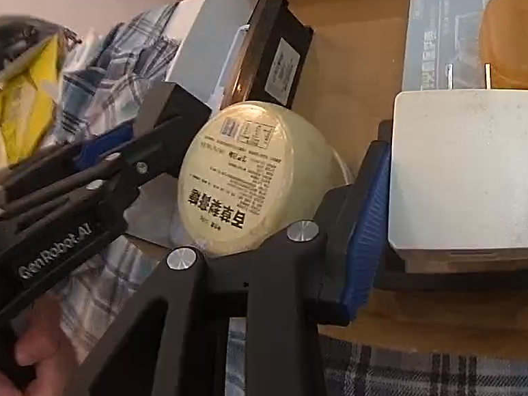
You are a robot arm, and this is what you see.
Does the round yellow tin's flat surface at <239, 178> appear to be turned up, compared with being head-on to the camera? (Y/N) Y
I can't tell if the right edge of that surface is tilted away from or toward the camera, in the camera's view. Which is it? toward
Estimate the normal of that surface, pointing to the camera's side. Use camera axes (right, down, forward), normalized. x=-0.63, y=-0.25, z=-0.74
